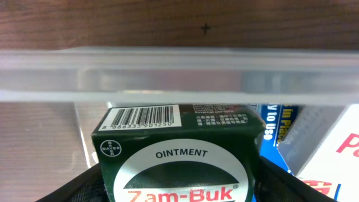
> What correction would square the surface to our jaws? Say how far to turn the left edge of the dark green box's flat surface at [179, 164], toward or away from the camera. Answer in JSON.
{"turn": "away", "degrees": 4}
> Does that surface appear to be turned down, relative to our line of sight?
Yes.
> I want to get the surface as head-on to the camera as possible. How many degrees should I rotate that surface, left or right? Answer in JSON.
{"turn": "left", "degrees": 5}
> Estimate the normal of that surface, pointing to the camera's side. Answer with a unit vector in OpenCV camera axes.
x=0.06, y=0.29, z=-0.96
